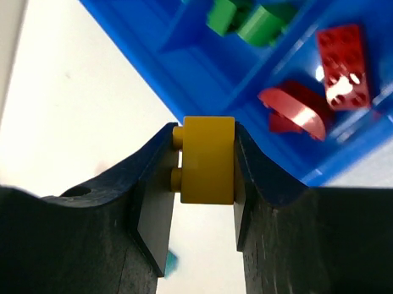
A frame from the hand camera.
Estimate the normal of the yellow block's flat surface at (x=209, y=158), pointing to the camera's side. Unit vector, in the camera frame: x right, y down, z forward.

[-0.12, -0.04, -0.99]

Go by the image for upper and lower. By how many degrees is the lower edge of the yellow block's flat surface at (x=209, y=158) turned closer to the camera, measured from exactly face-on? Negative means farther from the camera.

0

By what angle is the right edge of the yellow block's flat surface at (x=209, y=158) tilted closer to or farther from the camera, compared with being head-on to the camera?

closer to the camera by 4 degrees

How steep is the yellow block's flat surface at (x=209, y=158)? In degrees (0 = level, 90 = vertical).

44 degrees

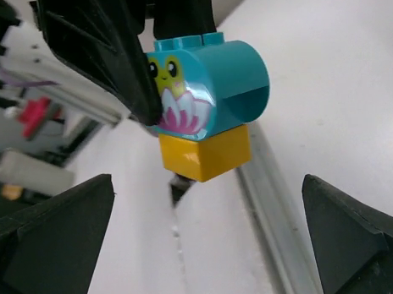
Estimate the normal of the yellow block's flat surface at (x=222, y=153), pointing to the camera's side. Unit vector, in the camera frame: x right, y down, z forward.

[0.45, 0.34, -0.82]

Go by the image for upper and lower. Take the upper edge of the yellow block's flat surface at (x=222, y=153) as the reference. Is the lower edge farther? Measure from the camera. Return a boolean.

true

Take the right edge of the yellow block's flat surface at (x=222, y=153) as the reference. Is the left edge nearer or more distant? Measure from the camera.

nearer

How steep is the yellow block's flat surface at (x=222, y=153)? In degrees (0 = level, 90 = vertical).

88 degrees

